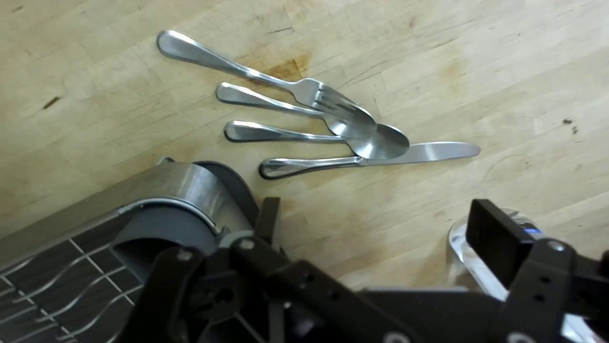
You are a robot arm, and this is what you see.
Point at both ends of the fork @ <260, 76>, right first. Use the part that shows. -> <353, 108> and <156, 39>
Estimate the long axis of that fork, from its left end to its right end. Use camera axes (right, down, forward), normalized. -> (0.94, 0.28, 0.22)
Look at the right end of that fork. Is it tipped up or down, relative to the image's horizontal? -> down
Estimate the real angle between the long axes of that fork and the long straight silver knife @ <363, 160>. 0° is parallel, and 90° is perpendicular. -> 25°
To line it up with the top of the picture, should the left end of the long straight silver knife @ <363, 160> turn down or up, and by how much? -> turn it up by 6°
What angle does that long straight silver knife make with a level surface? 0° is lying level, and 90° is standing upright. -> 0°
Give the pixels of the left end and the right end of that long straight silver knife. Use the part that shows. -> <259, 171> and <480, 148>
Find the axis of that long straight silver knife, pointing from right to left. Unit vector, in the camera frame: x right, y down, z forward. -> (-0.99, 0.10, -0.02)
